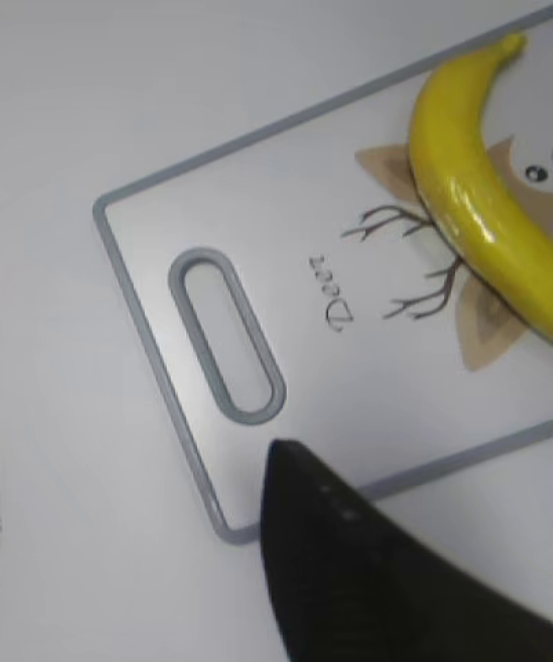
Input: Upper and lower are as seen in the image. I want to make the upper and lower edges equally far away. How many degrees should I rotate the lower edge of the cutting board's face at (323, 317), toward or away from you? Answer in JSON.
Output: {"turn": "away", "degrees": 10}
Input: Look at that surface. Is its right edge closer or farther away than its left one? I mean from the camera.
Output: farther away
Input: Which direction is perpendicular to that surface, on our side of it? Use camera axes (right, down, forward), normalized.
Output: [0.08, -0.15, -0.99]
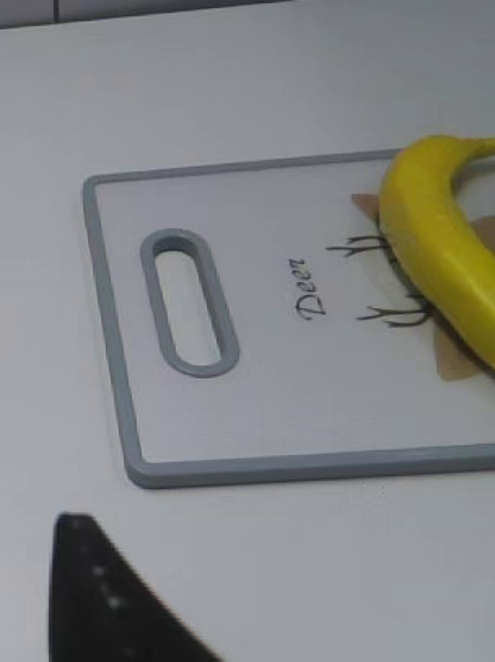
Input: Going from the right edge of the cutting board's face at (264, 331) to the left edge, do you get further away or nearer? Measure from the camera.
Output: nearer
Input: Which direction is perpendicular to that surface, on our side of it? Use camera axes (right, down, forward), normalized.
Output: [0.17, -0.66, -0.73]
